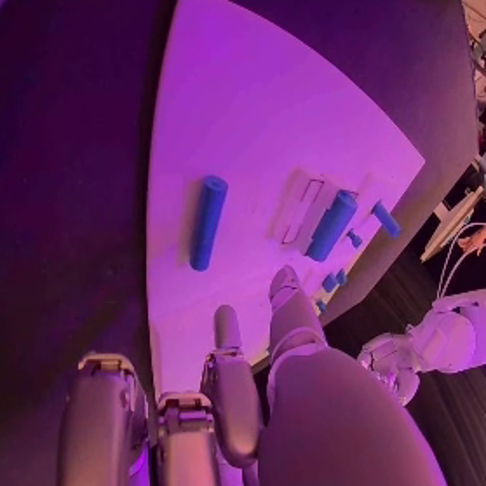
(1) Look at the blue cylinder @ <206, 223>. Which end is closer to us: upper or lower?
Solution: Upper.
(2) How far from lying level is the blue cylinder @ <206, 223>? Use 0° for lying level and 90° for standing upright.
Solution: 1°.
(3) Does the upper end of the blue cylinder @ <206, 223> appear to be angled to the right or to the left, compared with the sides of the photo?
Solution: Right.
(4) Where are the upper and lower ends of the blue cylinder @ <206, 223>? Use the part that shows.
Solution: <217, 176> and <197, 270>
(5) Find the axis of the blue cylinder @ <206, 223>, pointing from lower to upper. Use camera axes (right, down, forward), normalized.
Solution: [0.30, -0.78, -0.55]
